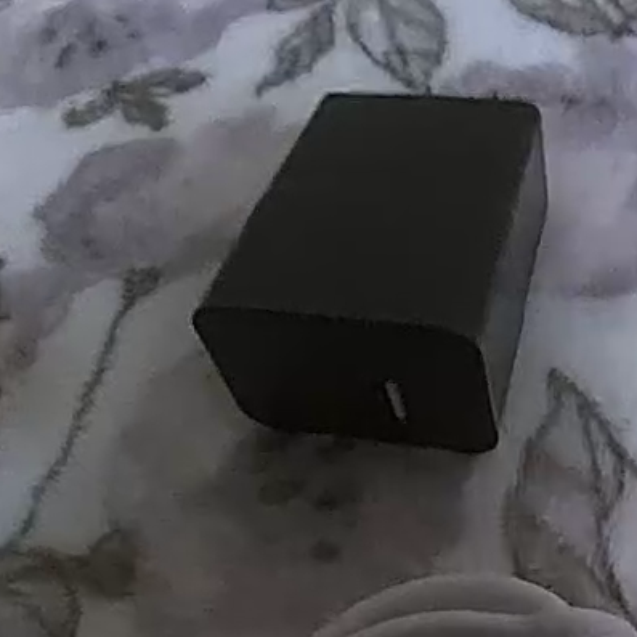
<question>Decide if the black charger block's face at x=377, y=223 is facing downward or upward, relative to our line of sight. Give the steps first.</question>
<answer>Normal (right, down, forward): (-0.20, -0.63, -0.75)
Result: Up</answer>
